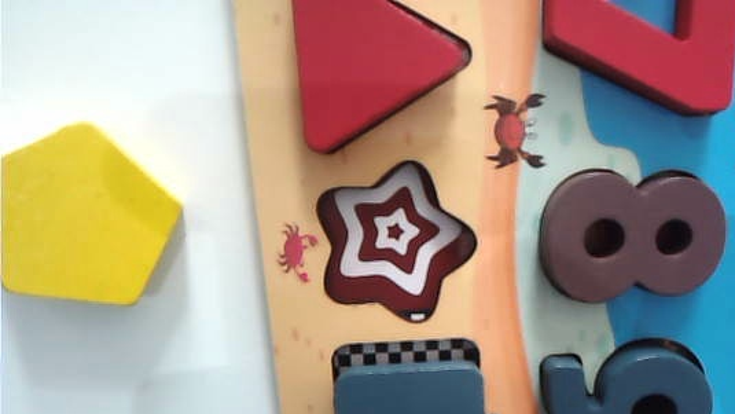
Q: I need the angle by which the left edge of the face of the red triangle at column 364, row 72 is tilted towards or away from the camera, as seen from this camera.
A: 5 degrees away
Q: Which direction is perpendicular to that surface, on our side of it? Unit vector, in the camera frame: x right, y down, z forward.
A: [-0.09, 0.05, -0.99]
